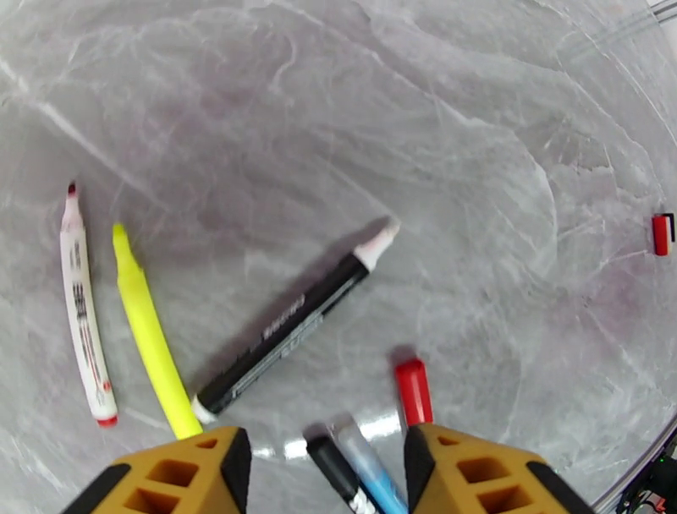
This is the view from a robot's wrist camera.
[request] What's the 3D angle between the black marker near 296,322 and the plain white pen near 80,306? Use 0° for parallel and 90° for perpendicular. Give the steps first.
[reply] Ends: right 398,224; left 196,416
Axis, left to right (right, down, forward): x=0.72, y=-0.68, z=0.17
Other ends: upper 72,182; lower 109,427
Other axis, lower to upper: x=-0.10, y=-0.99, z=-0.02
Result: 53 deg.
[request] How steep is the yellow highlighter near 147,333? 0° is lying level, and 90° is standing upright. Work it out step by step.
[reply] Ends: upper 117,224; lower 191,437
Axis, lower to upper (right, down, forward): x=-0.27, y=-0.96, z=-0.06
Up: x=0.19, y=0.03, z=-0.98
Result: 1 deg.
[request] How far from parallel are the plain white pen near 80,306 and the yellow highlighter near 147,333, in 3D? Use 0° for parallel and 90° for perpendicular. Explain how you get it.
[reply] Ends: lower 109,427; upper 72,182
Axis, upper to lower (right, down, forward): x=0.10, y=0.99, z=0.02
Other ends: upper 117,224; lower 191,437
Other axis, lower to upper: x=-0.27, y=-0.96, z=-0.06
Result: 10 deg.
